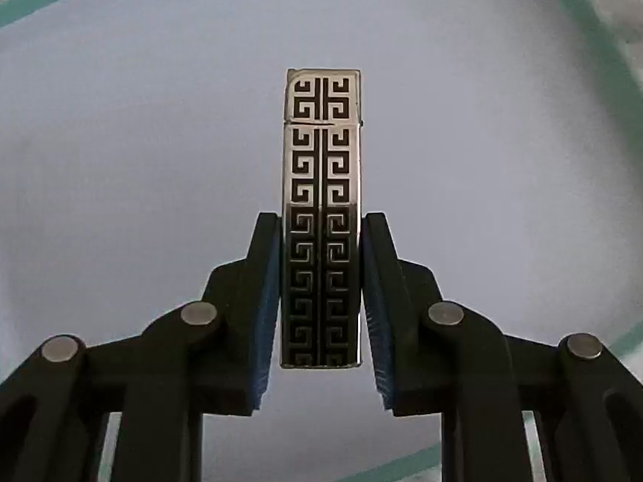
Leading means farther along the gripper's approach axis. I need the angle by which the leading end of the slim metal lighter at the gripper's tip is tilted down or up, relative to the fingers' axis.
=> 58 degrees up.
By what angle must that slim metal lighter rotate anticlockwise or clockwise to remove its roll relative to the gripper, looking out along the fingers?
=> Turn it 1 degree anticlockwise.
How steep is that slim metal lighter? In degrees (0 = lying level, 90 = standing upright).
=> 5 degrees.
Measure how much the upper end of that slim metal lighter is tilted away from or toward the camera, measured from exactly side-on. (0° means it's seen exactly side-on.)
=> 3 degrees away from the camera.
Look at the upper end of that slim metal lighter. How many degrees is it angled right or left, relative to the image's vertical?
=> 1 degree right.
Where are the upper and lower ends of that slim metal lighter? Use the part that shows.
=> (323, 69) and (316, 370)
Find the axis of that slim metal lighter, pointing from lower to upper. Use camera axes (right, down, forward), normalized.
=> [0.02, -1.00, 0.00]
